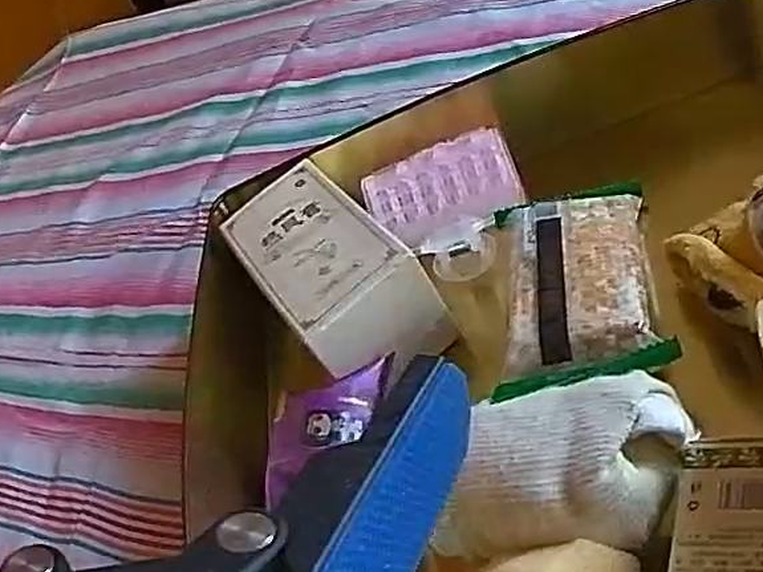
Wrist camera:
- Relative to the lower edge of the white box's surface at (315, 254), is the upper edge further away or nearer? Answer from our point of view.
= further away
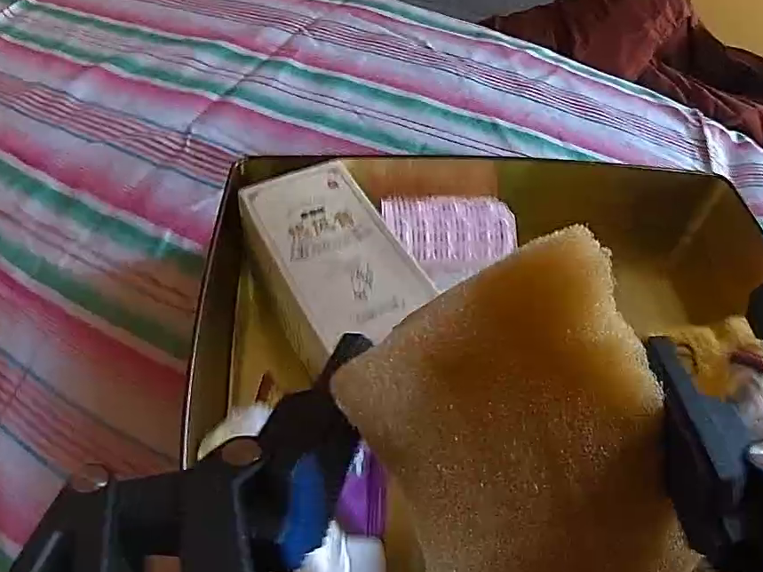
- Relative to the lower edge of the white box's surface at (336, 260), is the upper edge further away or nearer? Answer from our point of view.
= further away
